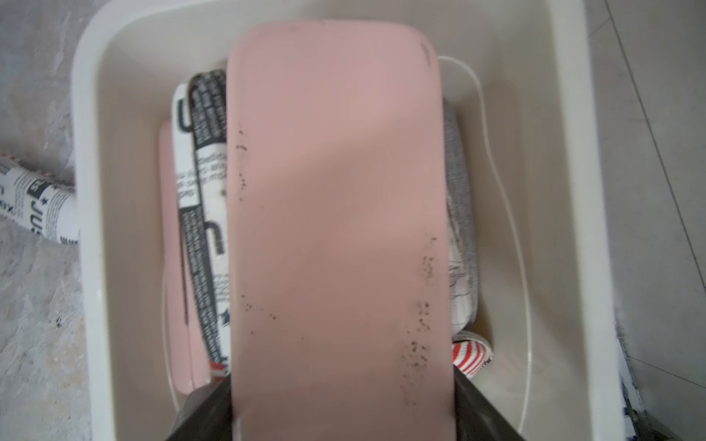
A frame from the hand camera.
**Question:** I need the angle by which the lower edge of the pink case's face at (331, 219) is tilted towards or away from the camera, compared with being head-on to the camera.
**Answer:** 5 degrees towards the camera.

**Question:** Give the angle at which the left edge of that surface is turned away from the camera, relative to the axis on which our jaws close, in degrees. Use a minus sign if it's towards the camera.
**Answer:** -4

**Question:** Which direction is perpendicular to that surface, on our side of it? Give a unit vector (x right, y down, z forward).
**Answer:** [0.12, -0.08, -0.99]

